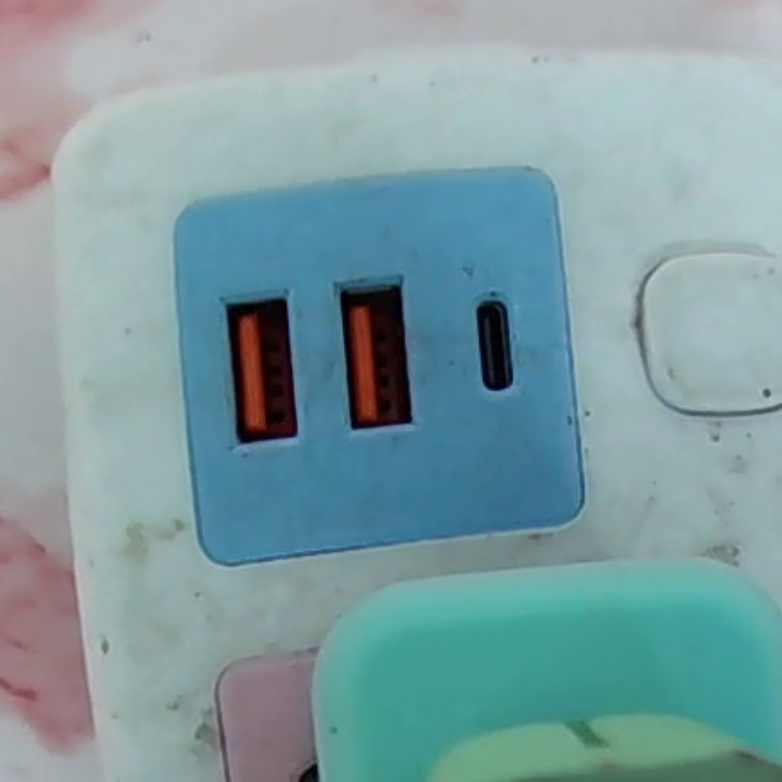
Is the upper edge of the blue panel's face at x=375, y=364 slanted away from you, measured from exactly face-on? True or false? True.
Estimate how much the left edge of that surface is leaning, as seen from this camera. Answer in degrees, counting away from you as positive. -1
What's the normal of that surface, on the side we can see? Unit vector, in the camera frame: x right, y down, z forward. x=0.03, y=-0.16, z=-0.99
